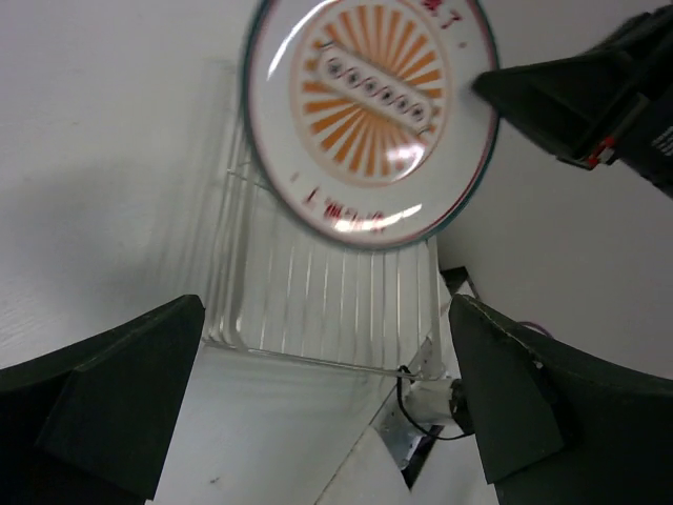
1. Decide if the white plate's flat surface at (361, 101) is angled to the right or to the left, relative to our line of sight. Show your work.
Normal (right, down, forward): x=0.37, y=0.25, z=-0.89
Result: To the right
